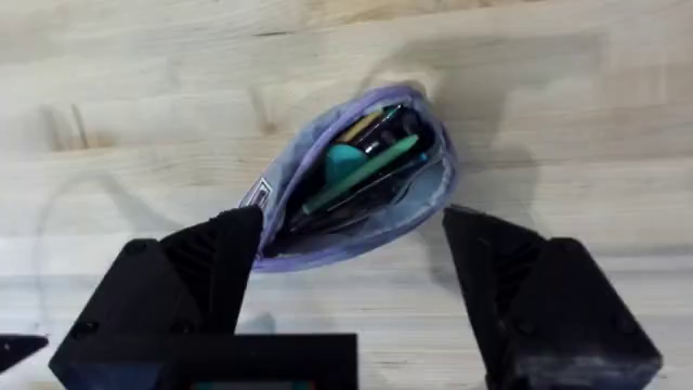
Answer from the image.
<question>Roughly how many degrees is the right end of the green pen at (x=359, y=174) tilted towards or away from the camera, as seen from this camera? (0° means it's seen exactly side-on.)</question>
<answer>5° towards the camera</answer>
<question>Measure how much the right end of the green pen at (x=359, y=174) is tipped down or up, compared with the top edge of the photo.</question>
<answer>33° up</answer>
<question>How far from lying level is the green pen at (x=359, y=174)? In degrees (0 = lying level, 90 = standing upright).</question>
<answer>6°</answer>
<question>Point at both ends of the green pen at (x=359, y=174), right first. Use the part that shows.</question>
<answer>(x=418, y=136) and (x=302, y=212)</answer>
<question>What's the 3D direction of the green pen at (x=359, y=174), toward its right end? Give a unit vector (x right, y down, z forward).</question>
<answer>(0.83, -0.54, -0.14)</answer>
